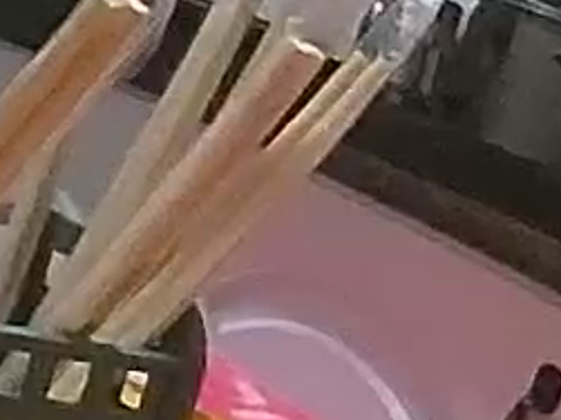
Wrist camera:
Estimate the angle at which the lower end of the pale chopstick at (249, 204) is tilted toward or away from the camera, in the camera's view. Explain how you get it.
Ends: lower (110, 351); upper (383, 54)
Axis, upper to lower (right, down, forward): x=-0.69, y=0.71, z=-0.16
Result: Toward the camera by 9 degrees
